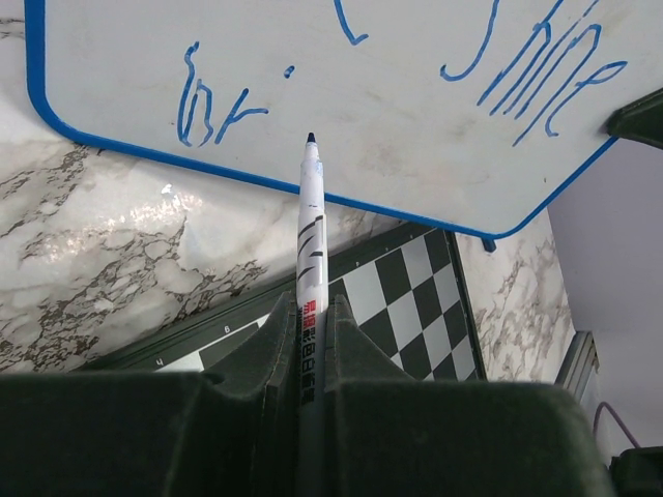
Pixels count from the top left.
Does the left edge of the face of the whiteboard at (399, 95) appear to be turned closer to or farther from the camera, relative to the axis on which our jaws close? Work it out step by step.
Normal (right, down, forward): x=0.24, y=0.73, z=-0.64
Line between the fingertips: x=1.00, y=0.00, z=-0.01
Result: closer
